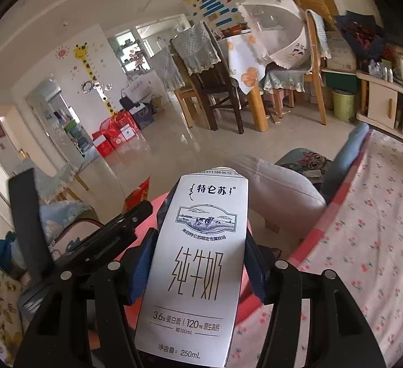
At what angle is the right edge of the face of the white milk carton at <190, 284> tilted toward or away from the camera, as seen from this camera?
6° toward

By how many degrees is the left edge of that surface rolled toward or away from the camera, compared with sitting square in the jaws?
3° away

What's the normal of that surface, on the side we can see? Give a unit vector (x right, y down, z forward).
x=-0.04, y=-0.60, z=-0.80

